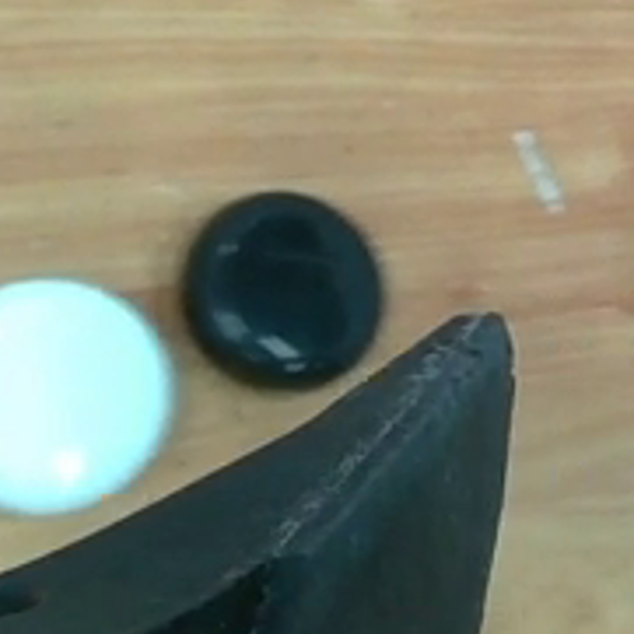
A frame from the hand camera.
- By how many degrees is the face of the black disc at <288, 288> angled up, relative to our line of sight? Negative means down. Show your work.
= Normal (right, down, forward): (0.37, -0.27, -0.89)
Result: 18
